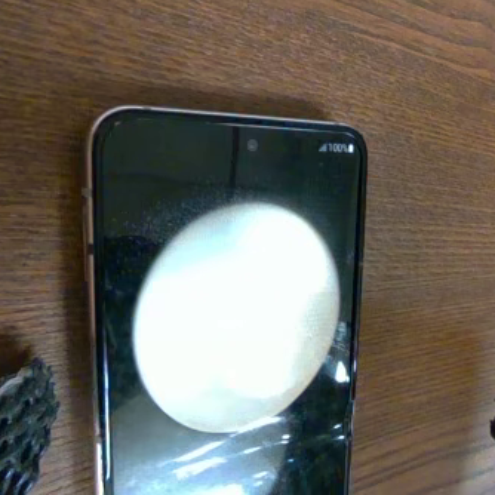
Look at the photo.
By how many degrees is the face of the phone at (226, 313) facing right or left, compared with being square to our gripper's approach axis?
34 deg right
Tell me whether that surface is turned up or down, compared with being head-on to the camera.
Down
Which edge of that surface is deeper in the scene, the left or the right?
The right edge
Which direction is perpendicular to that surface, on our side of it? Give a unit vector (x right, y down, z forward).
(0.48, 0.15, -0.86)
